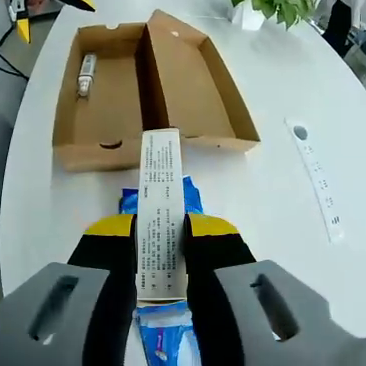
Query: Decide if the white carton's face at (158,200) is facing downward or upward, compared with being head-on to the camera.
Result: Upward.
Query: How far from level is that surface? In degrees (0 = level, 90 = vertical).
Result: 10 degrees.
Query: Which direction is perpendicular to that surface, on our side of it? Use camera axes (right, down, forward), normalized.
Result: x=0.05, y=-0.46, z=-0.89
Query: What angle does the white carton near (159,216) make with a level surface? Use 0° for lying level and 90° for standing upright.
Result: 7 degrees.
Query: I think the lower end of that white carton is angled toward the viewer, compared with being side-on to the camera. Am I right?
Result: Yes.
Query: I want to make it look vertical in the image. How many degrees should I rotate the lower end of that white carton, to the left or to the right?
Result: 0 degrees.
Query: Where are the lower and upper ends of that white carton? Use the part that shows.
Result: (159,300) and (159,129)
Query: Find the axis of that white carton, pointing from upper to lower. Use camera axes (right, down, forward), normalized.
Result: x=0.06, y=0.90, z=-0.44
